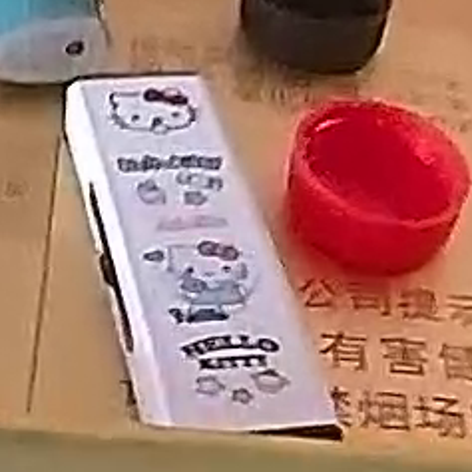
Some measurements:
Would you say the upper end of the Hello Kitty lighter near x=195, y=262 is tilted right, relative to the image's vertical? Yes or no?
No.
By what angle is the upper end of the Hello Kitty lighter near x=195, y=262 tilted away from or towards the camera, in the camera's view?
Away from the camera by 43°.
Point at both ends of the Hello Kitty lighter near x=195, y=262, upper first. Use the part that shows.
x=118, y=64 and x=265, y=463
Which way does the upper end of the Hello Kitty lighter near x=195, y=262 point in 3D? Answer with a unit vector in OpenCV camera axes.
x=-0.28, y=-0.69, z=0.67
